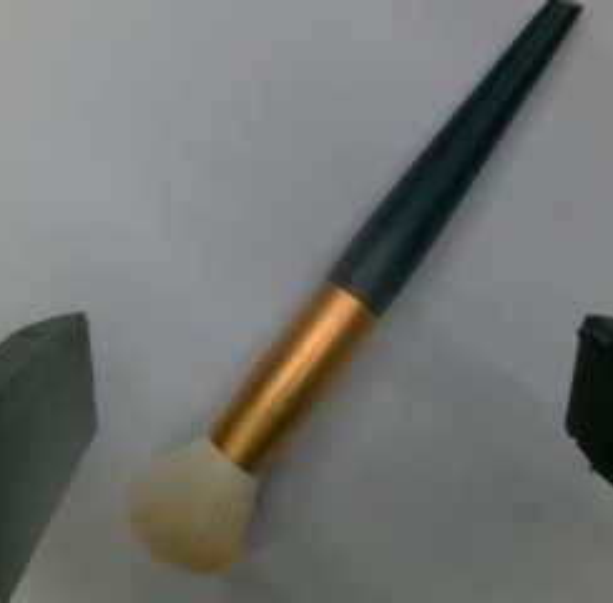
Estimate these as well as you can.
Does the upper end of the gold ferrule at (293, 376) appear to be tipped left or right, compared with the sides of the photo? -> right
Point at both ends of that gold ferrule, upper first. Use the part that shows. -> (355, 298) and (228, 458)
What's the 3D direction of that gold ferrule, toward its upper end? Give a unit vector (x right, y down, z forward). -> x=0.62, y=-0.77, z=0.15
